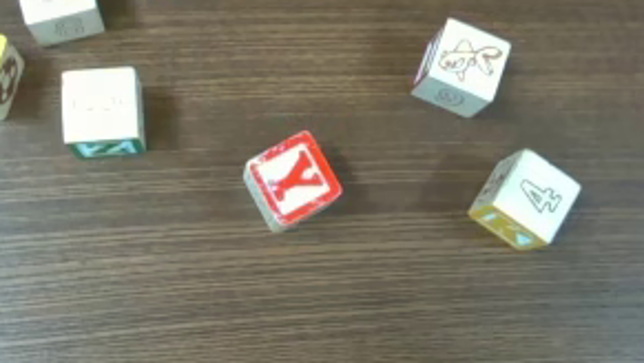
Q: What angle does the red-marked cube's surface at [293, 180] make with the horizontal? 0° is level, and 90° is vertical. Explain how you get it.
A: Normal (right, down, forward): [0.14, -0.16, -0.98]
Up: [0.14, -0.19, -0.97]
Result: 2 deg
